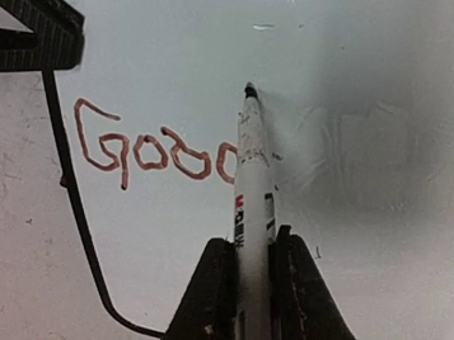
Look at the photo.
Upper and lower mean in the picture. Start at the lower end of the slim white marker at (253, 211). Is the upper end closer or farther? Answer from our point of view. farther
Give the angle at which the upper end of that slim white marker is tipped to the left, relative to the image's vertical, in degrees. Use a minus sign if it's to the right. 1
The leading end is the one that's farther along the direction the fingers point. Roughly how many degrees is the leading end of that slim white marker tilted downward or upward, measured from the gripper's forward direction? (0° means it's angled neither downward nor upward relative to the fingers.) down by 2 deg
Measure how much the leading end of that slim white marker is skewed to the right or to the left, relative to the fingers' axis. 0 deg
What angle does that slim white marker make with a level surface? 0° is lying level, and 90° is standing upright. 24 deg
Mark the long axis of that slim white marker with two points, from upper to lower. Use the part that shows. (252, 84) and (254, 339)
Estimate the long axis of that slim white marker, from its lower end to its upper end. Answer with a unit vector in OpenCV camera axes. x=0.04, y=-0.66, z=0.75
